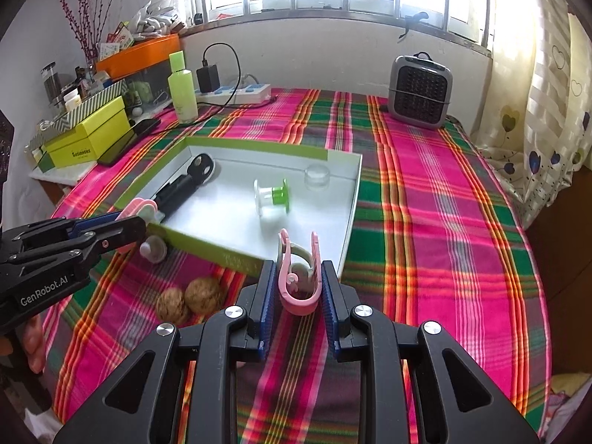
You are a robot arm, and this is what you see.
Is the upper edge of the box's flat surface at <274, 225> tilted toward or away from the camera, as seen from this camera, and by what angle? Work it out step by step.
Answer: Normal (right, down, forward): x=-0.03, y=-0.64, z=-0.77
Result: Away by 39 degrees
